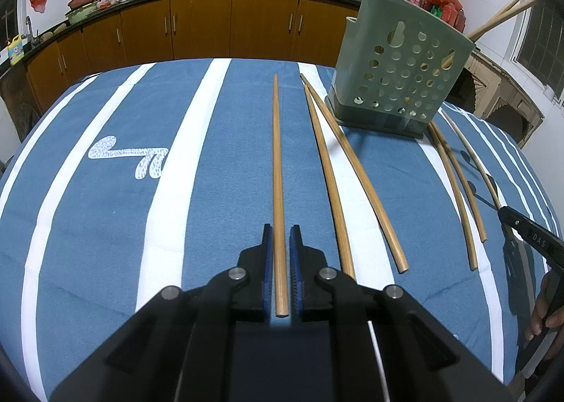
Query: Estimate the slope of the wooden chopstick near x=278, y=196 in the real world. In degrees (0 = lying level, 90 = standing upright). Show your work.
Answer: Ends: upper x=275, y=74; lower x=281, y=317
Axis, lower to upper (right, down, forward): (-0.03, -0.83, 0.56)
Up: (0.13, -0.54, -0.83)
Result: 1°
